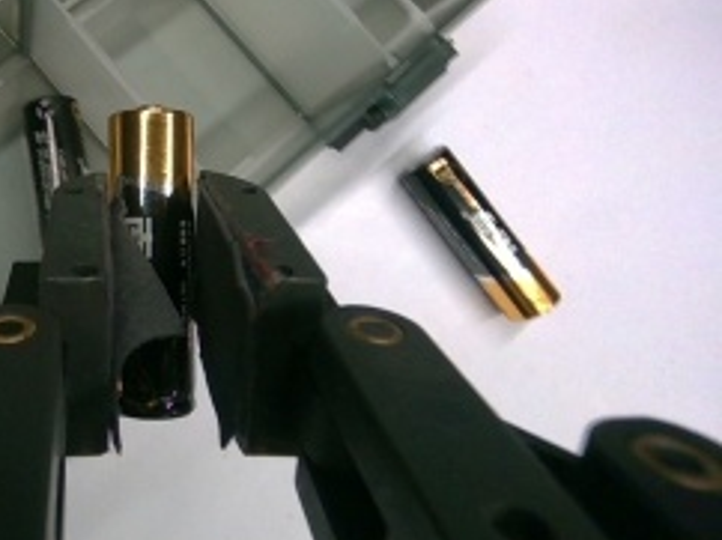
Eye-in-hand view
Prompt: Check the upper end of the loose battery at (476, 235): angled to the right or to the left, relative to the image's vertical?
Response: Left.

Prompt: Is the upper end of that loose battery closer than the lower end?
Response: Yep.

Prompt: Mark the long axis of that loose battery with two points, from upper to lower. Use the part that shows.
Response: (421, 160) and (536, 317)

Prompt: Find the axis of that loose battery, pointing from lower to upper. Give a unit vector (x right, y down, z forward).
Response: x=-0.54, y=-0.80, z=-0.25

